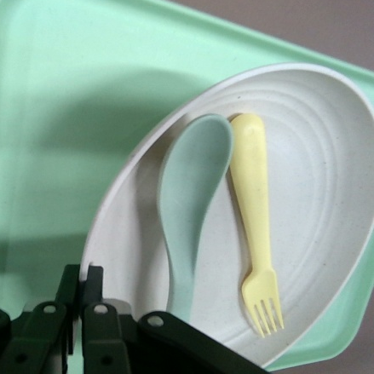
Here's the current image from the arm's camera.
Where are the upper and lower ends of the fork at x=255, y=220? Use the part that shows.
x=244, y=113 and x=266, y=337
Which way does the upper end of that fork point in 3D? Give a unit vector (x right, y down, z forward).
[-0.16, -0.87, -0.47]
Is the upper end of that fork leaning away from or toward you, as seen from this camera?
toward
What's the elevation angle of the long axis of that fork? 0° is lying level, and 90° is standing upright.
5 degrees
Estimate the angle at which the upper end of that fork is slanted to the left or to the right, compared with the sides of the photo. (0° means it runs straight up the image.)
6 degrees left
